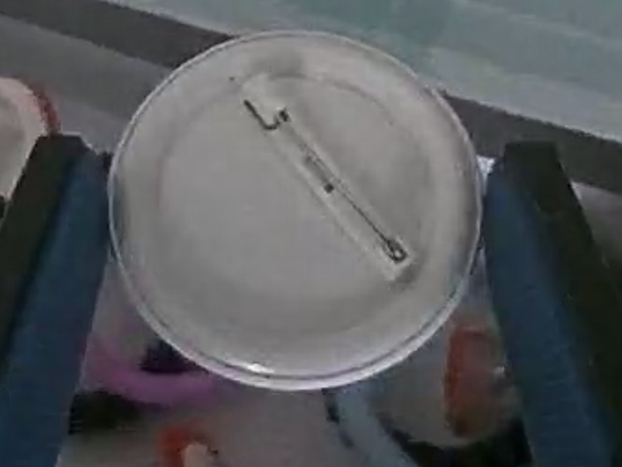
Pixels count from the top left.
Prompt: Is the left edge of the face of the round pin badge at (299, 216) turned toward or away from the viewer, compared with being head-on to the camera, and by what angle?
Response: 3° away from the viewer

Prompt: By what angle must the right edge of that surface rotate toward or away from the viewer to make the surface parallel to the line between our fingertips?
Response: turn it 3° away from the viewer

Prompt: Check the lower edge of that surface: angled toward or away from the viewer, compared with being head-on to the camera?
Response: toward the viewer

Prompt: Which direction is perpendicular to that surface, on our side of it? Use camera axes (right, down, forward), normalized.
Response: (-0.04, -0.21, -0.98)

